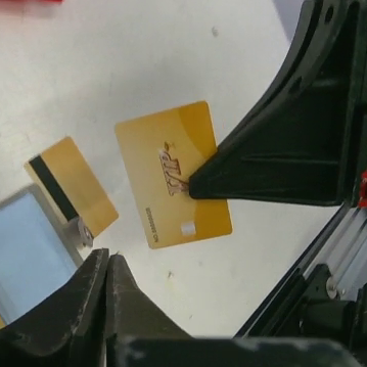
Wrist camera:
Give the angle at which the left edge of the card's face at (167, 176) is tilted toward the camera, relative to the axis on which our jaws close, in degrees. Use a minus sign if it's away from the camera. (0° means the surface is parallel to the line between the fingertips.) -5
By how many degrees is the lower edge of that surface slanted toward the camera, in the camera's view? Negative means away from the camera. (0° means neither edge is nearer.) -18
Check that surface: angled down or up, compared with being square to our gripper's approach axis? Up
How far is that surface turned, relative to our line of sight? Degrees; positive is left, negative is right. 0
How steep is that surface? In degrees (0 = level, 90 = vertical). 54 deg
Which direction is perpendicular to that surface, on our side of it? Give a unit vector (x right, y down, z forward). (0.03, 0.33, -0.94)
